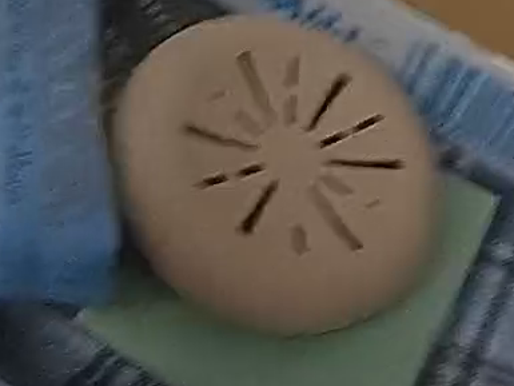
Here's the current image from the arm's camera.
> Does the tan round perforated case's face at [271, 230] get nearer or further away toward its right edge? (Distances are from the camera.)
Further away
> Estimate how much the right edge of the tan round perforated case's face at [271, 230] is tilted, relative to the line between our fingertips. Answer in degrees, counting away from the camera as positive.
17
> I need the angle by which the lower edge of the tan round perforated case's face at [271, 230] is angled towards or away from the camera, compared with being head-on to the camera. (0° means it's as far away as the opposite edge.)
Towards the camera by 22°
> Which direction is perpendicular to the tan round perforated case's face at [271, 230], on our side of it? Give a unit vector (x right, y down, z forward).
[0.37, -0.39, -0.85]
